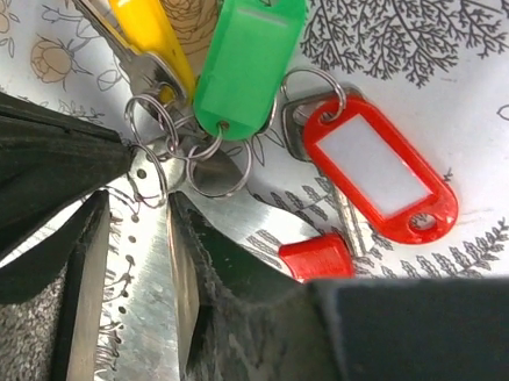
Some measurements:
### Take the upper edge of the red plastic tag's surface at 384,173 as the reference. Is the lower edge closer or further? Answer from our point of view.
Further.

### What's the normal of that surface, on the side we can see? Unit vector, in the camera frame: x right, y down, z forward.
(-0.20, 0.44, -0.88)

